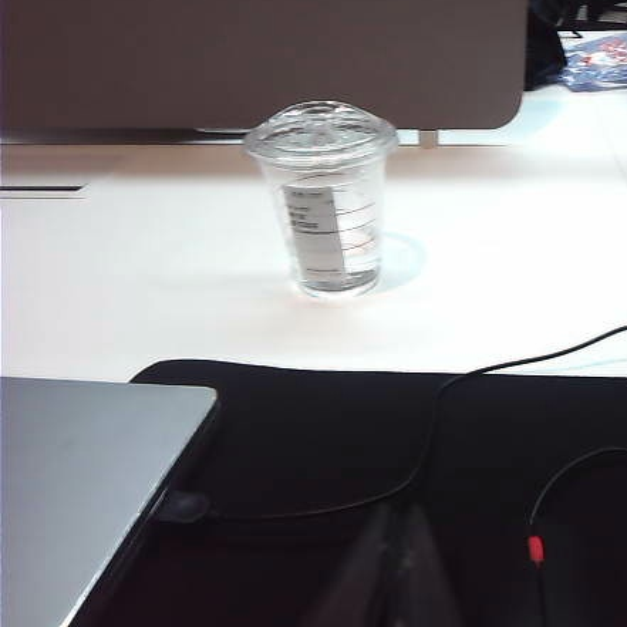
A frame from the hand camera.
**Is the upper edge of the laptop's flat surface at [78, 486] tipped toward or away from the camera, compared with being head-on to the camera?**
Away

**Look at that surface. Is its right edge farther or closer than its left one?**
Closer

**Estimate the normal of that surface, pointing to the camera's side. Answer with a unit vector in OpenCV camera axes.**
(-0.13, -0.84, -0.53)

